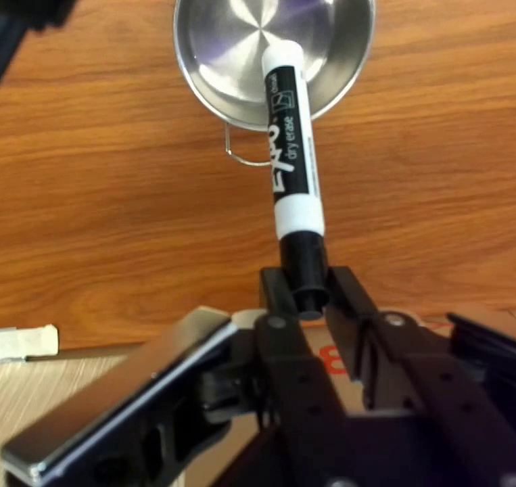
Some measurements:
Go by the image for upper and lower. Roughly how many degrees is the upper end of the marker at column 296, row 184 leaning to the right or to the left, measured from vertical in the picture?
left by 6 degrees

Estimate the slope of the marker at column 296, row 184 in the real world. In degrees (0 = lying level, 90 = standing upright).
50 degrees

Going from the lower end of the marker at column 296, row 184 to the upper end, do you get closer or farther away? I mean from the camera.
farther away

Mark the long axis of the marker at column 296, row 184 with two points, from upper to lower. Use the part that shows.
column 280, row 41 and column 310, row 319

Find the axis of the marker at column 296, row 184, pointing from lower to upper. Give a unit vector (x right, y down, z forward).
(-0.06, -0.90, 0.44)

